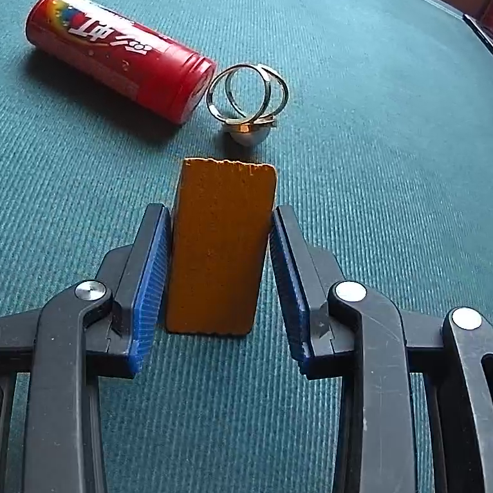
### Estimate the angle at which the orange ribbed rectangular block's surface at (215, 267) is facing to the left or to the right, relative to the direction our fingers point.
right by 6°

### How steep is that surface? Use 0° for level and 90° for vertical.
51°

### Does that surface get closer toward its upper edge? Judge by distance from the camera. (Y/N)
Y

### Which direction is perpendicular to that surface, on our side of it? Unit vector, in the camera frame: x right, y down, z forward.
(0.19, 0.43, -0.89)

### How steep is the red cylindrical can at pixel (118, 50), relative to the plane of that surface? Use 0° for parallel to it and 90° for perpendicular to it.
15°

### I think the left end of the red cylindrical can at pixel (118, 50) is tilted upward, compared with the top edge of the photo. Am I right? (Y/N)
Y

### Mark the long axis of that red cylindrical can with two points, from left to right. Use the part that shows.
(33, 5) and (203, 97)

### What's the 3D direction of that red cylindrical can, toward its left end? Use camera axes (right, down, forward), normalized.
(-0.87, -0.48, -0.12)

